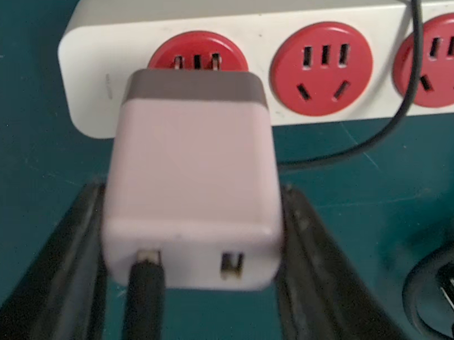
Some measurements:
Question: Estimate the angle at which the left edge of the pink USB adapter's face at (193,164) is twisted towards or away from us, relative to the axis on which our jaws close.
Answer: Towards us by 1°.

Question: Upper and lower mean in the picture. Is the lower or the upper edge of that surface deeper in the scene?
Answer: The upper edge.

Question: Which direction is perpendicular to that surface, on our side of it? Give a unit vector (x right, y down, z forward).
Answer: (0.09, -0.44, -0.89)

